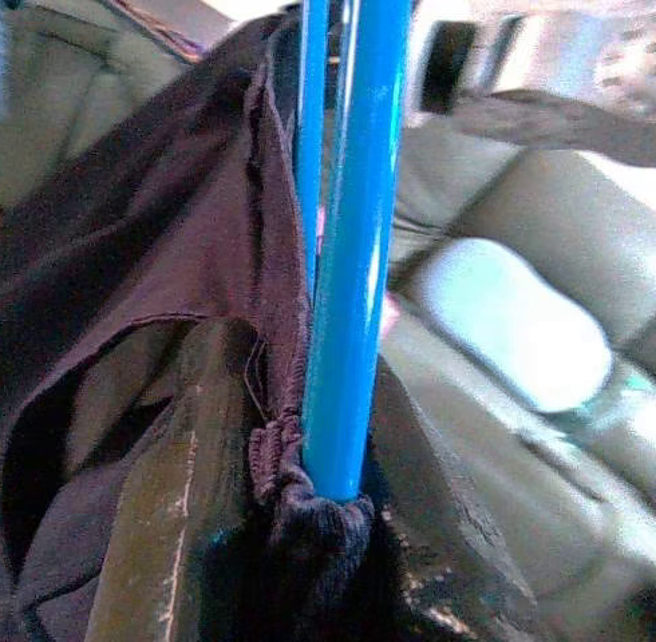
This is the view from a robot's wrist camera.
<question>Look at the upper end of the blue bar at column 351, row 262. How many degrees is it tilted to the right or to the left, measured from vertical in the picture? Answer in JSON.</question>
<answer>{"direction": "right", "degrees": 6}</answer>
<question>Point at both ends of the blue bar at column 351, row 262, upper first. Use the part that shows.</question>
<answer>column 379, row 0 and column 324, row 498</answer>
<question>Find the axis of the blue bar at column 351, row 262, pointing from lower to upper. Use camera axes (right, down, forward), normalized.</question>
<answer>[0.11, -0.99, 0.05]</answer>
